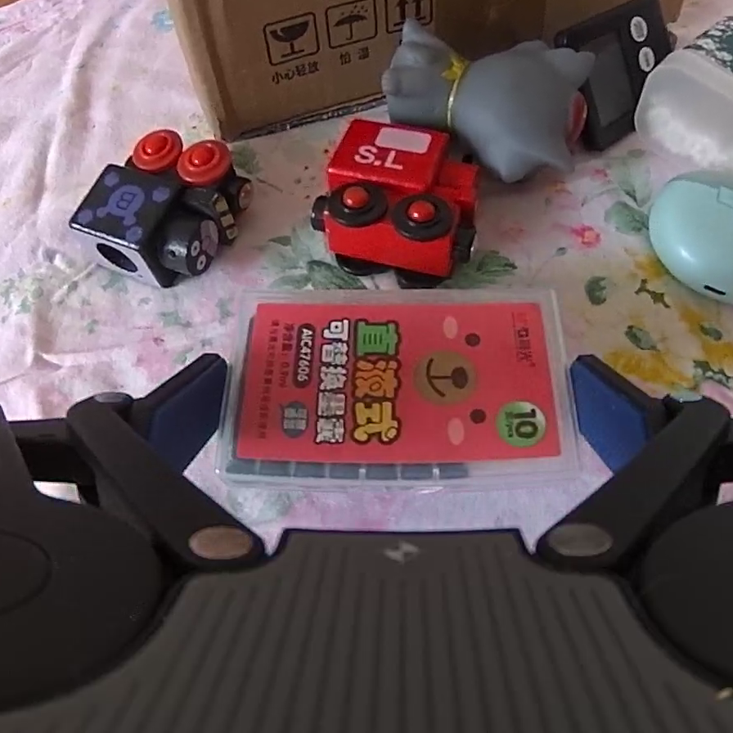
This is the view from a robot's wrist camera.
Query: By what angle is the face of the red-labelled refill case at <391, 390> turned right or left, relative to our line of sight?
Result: 0 degrees
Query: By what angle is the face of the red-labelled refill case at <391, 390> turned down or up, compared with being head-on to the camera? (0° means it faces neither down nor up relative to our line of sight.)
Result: Up by 22 degrees
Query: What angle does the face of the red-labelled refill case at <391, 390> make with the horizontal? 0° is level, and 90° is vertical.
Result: 2 degrees
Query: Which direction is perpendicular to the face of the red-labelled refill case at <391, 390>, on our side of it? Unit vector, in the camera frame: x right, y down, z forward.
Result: x=-0.04, y=-0.40, z=-0.91
